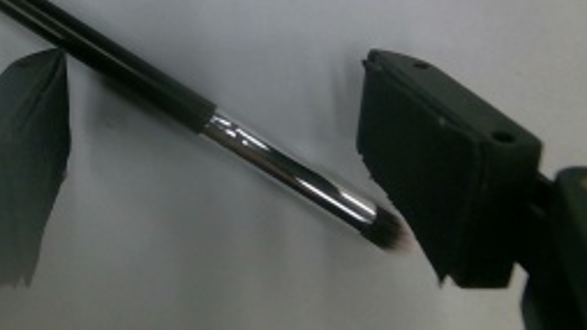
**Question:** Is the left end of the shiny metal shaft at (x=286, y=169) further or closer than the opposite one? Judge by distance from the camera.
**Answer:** closer

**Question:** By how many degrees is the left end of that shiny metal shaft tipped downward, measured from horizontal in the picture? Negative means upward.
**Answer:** -31

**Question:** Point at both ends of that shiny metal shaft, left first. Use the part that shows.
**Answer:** (x=208, y=121) and (x=373, y=222)

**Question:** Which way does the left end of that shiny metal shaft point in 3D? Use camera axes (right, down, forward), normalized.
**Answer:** [-0.82, -0.49, -0.29]

